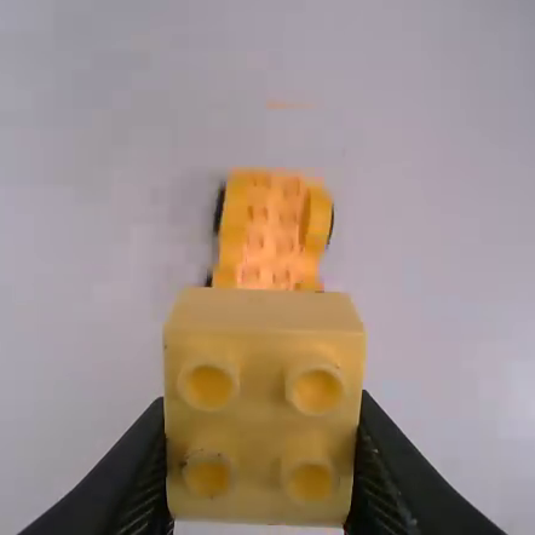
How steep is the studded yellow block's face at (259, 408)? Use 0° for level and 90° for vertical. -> 20 degrees
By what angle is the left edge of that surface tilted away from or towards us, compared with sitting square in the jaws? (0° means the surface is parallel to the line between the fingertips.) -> 0 degrees
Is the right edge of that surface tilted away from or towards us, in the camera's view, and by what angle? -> 0 degrees
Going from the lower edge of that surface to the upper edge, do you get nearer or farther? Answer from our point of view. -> nearer
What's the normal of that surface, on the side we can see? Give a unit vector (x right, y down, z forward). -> x=0.01, y=0.16, z=-0.99
